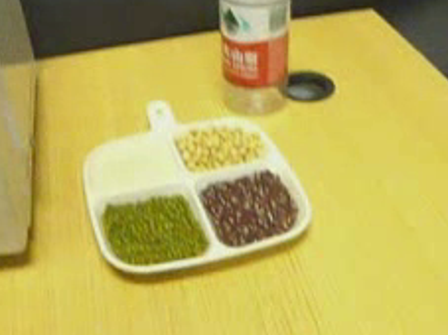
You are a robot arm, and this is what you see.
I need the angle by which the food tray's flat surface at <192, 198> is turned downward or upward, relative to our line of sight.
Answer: 42° up.
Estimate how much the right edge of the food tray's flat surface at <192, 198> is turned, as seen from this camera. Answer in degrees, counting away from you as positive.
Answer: -7
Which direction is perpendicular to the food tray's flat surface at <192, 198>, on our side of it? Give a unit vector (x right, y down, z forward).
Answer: x=-0.06, y=-0.70, z=-0.71
